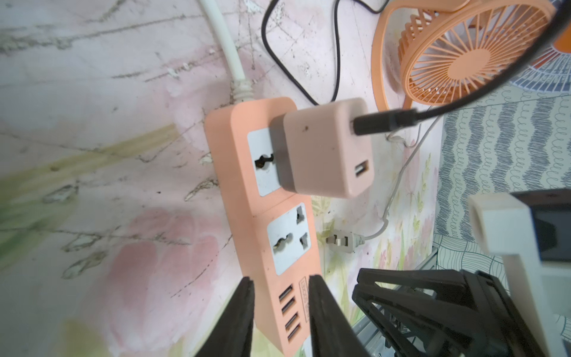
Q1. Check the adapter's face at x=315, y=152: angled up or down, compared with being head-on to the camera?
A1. Down.

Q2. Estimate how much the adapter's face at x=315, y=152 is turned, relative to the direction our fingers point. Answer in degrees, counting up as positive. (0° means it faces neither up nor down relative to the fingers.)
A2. 1

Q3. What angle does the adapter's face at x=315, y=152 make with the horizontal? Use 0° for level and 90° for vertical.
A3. 88°.

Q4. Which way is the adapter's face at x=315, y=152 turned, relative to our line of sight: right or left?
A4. Left.

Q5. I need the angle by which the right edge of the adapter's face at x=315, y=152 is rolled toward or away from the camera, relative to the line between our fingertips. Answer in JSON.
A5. {"direction": "toward", "degrees": 44}

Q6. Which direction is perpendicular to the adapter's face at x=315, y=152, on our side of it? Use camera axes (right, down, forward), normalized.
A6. x=-0.68, y=0.34, z=-0.66

